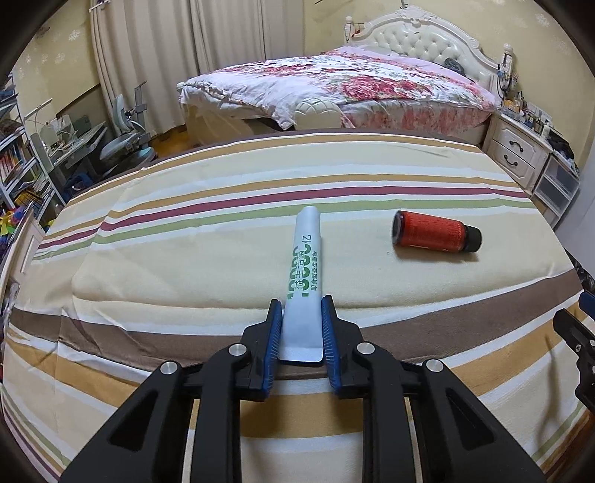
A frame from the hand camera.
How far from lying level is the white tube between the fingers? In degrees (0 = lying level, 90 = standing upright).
3°
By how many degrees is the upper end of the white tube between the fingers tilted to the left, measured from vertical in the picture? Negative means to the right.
-3
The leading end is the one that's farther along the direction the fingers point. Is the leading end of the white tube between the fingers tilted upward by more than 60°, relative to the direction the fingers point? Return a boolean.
false
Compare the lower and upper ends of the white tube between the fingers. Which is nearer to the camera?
lower
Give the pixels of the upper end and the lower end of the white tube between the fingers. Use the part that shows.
(309, 206) and (300, 361)
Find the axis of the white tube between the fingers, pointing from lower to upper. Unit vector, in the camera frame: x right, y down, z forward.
[0.06, -0.80, 0.59]
